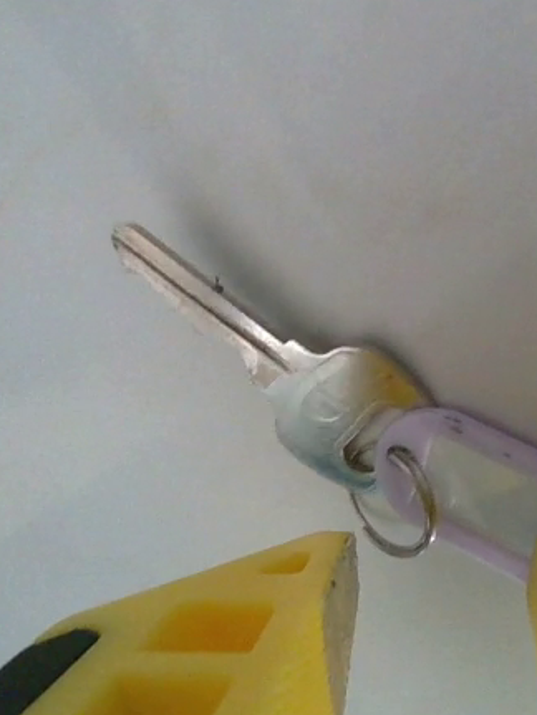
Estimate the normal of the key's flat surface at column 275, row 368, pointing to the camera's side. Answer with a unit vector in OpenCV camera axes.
x=-0.55, y=0.26, z=-0.79
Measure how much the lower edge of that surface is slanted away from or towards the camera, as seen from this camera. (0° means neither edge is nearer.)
away from the camera by 19 degrees
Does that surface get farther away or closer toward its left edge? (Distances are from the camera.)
farther away
